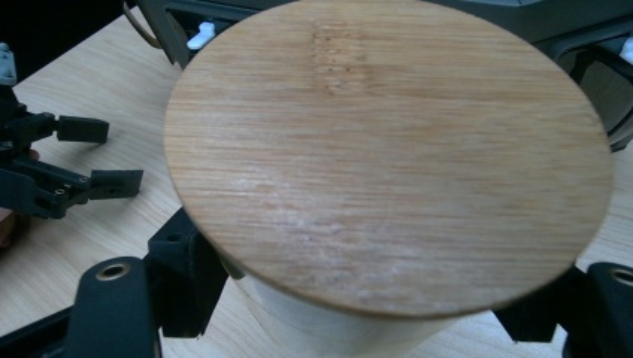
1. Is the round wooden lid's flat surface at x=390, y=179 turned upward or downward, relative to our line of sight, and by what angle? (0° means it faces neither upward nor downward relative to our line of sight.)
33 deg upward
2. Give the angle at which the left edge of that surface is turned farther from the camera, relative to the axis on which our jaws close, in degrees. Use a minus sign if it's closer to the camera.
-1
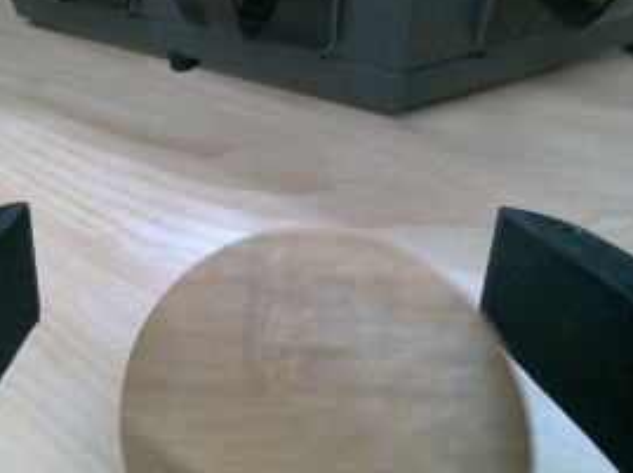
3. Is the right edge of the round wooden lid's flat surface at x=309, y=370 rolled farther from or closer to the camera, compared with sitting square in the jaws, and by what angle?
7 deg closer to the camera
